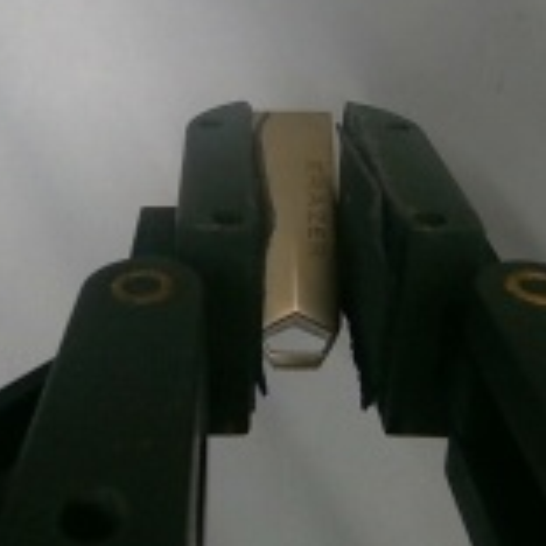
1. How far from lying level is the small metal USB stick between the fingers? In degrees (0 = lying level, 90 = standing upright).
20 deg
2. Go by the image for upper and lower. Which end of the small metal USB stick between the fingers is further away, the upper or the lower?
upper
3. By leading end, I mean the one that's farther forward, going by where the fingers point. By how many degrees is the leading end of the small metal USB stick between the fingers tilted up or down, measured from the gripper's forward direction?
43 deg up
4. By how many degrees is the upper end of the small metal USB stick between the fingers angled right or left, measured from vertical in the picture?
0 deg
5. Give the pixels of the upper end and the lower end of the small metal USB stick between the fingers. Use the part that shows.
column 302, row 113 and column 303, row 369
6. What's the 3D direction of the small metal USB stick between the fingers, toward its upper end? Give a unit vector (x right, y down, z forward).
[0.02, -0.94, 0.33]
